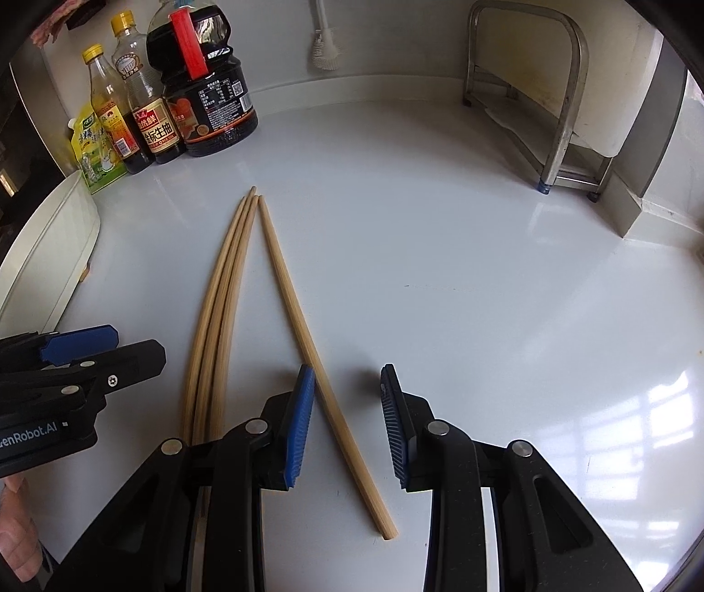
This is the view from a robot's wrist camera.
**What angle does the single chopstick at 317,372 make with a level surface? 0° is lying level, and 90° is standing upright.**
1 deg

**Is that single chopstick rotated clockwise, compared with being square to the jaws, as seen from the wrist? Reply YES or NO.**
NO

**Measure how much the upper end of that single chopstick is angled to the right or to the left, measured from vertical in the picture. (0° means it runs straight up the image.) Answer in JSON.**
{"direction": "left", "degrees": 21}

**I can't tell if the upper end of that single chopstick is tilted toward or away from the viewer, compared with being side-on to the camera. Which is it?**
Away

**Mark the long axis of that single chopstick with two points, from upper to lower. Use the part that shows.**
257,196 and 390,539

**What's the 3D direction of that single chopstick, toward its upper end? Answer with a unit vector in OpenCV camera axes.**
[-0.39, -0.77, 0.50]

